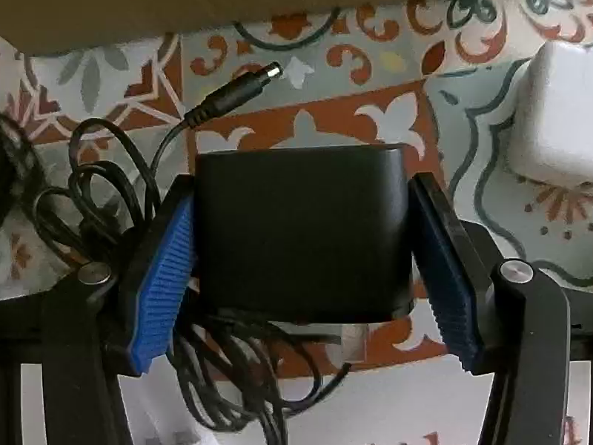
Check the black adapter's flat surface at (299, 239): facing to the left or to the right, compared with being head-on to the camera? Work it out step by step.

Normal (right, down, forward): x=-0.15, y=0.09, z=-0.99
Result: To the left.

